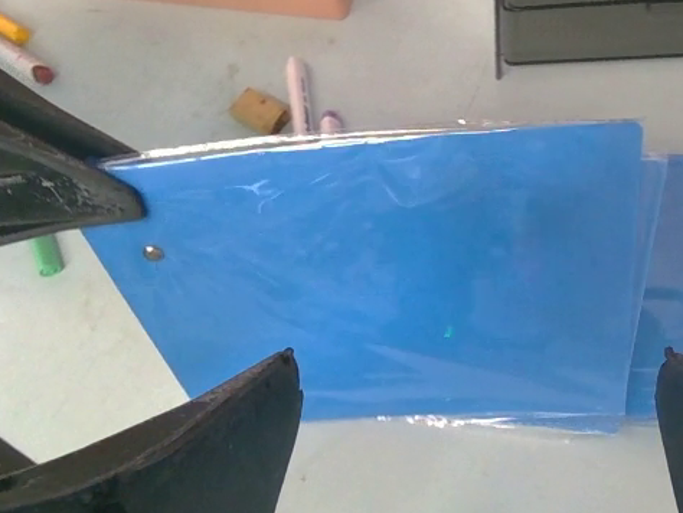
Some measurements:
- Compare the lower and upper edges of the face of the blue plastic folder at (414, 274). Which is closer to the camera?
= Upper.
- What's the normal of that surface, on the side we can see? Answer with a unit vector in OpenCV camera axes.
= x=-0.19, y=0.63, z=-0.76
